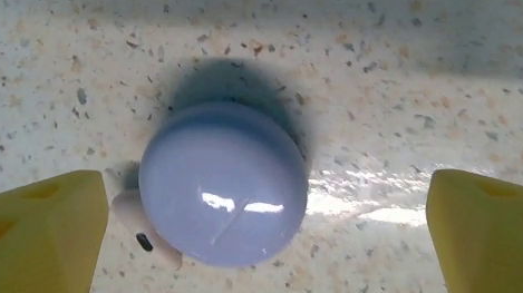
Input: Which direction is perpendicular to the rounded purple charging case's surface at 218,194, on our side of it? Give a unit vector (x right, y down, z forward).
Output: [-0.20, 0.40, -0.90]
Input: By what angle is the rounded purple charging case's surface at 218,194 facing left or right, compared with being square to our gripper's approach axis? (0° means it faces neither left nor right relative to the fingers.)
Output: 12 deg left.
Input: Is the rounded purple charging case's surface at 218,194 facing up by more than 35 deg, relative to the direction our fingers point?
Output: No.
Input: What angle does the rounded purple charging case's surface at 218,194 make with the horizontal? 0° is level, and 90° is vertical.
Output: 5 deg.
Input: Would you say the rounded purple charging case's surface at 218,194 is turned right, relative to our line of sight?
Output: No.
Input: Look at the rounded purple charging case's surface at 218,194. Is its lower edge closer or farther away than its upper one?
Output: Farther away.
